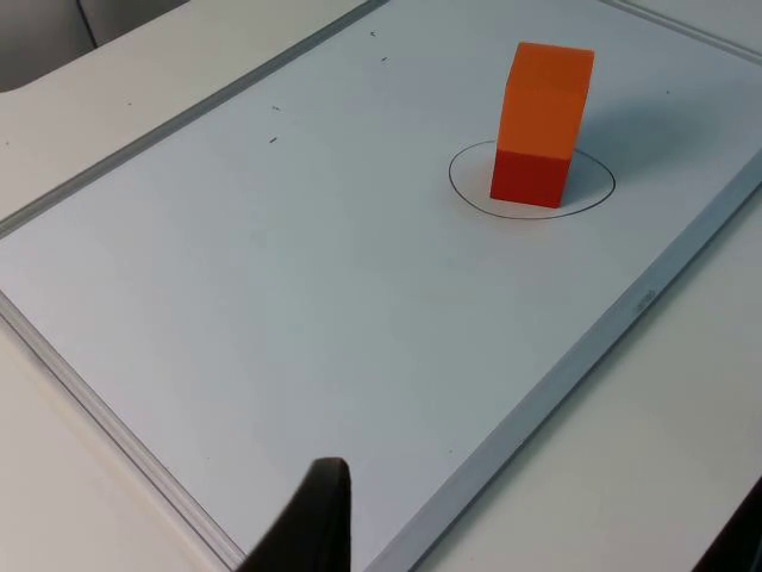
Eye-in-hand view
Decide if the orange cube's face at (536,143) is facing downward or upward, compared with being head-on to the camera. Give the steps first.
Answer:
Normal (right, down, forward): x=-0.26, y=0.77, z=-0.58
Result: Down
